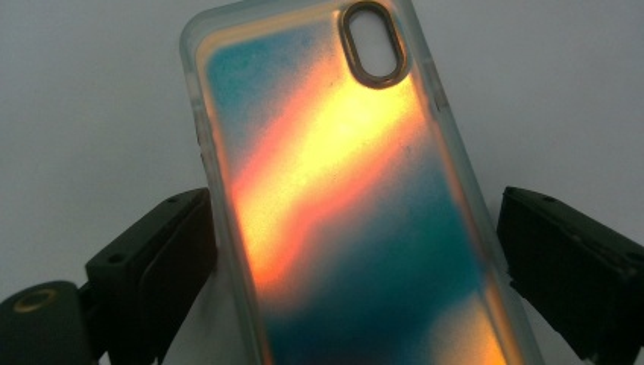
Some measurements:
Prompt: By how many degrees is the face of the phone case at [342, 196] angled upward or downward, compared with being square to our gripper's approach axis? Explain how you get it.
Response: Normal (right, down, forward): [0.01, -0.18, -0.98]
Fingers: [0.00, -0.32, 0.95]
Result: Upward by 29 degrees.

